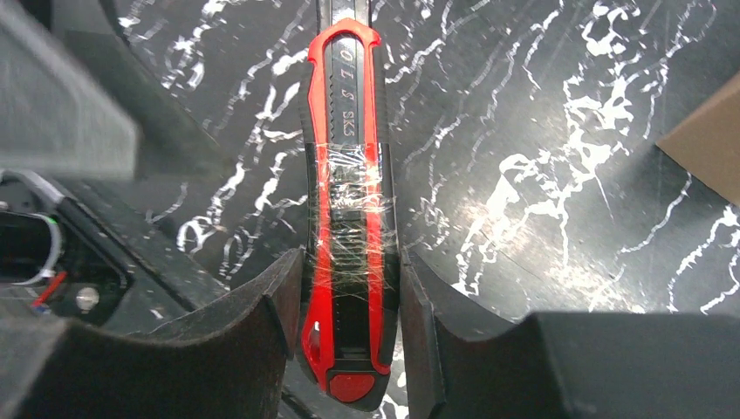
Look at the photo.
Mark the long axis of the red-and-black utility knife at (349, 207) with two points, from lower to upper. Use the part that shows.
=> (351, 410) and (347, 0)
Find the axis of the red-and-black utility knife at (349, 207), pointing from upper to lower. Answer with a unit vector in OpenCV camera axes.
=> [0.01, 1.00, -0.03]
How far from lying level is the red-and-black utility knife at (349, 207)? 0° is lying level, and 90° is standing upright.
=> 9°
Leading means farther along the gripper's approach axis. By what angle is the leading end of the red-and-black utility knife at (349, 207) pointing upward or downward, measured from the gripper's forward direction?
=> up by 39°
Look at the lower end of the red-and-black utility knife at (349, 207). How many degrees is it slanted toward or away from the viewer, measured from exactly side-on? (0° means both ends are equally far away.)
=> toward by 3°
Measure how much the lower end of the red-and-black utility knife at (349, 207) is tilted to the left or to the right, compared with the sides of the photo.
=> 0°
